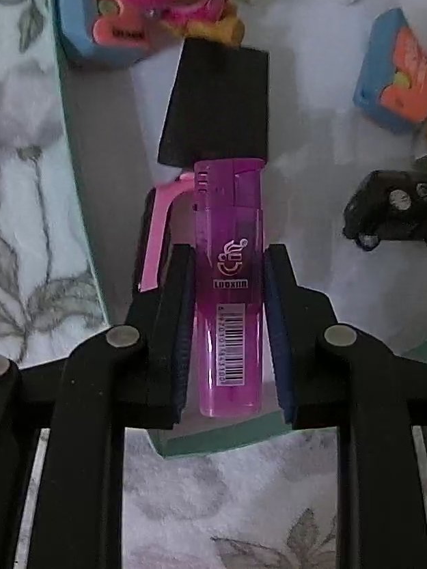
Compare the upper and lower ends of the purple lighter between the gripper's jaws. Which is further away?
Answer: the lower end
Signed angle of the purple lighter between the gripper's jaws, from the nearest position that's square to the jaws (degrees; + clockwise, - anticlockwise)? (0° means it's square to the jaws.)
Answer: -2
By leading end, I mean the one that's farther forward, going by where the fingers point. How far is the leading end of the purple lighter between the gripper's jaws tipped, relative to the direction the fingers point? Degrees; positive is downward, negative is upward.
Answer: -68
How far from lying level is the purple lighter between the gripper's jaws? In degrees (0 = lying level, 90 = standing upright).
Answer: 9 degrees
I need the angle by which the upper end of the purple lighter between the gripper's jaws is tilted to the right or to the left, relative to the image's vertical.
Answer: to the left by 1 degree
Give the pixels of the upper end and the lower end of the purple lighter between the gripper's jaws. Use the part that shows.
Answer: (225, 154) and (231, 417)
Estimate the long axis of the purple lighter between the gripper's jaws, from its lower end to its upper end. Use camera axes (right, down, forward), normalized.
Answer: [-0.02, -0.98, -0.20]
